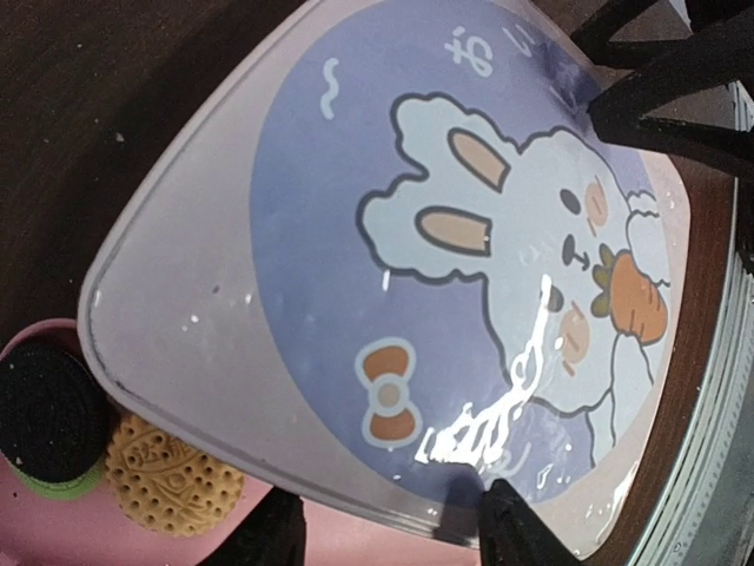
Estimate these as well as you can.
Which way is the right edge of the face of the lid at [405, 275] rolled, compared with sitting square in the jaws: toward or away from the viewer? away from the viewer
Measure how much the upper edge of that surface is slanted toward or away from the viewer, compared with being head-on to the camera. 8° away from the viewer
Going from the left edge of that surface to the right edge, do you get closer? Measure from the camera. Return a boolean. false
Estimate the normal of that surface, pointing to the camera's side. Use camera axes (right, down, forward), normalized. (0.36, -0.11, -0.93)
